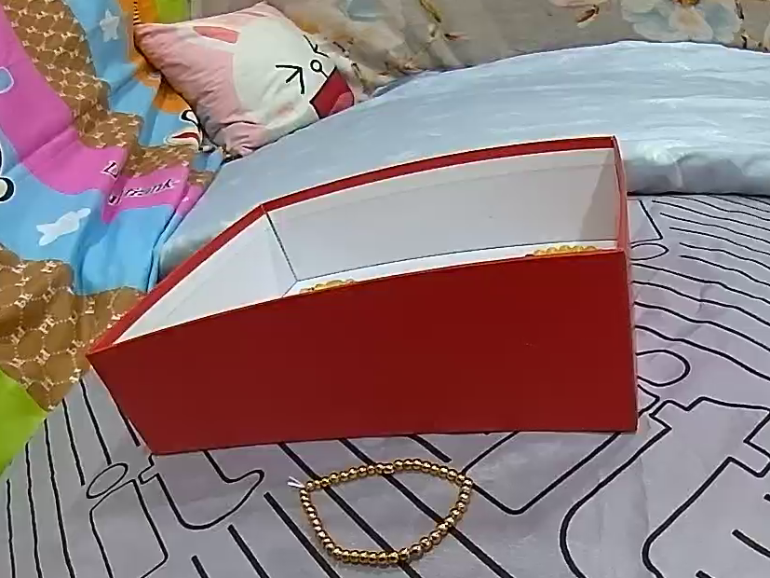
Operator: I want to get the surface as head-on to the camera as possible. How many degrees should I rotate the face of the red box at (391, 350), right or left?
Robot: turn it right by 20 deg
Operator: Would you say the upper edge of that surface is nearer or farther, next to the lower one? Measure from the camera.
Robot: nearer
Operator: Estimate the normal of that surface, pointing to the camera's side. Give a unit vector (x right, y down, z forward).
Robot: [-0.29, 0.49, -0.82]
